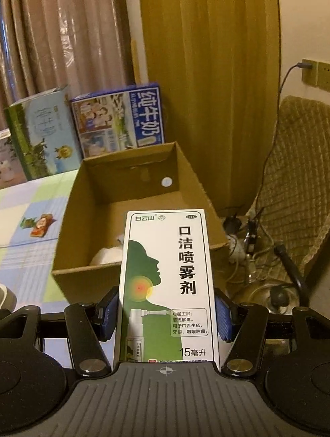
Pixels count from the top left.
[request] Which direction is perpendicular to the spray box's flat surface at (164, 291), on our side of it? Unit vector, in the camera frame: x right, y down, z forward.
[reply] (-0.05, -0.65, -0.76)
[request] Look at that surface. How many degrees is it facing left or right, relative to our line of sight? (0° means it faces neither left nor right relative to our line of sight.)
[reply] Left by 3°.
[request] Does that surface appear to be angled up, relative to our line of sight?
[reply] Yep.
